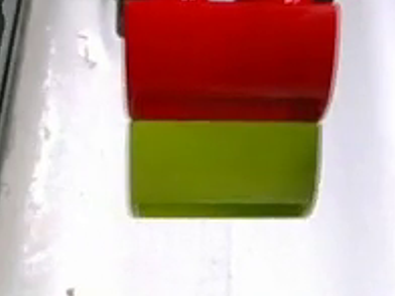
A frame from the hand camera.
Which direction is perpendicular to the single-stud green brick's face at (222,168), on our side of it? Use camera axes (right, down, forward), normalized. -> x=-0.03, y=0.55, z=-0.83
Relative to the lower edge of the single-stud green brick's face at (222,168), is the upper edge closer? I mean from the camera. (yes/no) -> Yes
